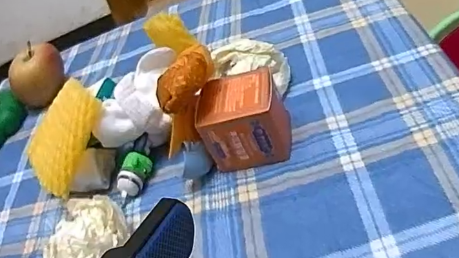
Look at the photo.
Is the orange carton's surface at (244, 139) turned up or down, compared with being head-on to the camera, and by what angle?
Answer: 42° down
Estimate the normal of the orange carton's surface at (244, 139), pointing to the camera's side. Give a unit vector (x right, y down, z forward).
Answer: (-0.05, 0.65, -0.76)
